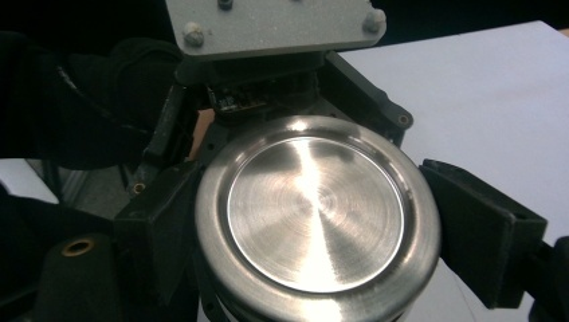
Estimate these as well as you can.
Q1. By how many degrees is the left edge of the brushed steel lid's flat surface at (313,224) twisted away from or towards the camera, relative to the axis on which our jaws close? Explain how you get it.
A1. Normal (right, down, forward): x=0.01, y=-0.55, z=-0.84
Line between the fingertips: x=1.00, y=0.01, z=0.01
Result: 0 deg

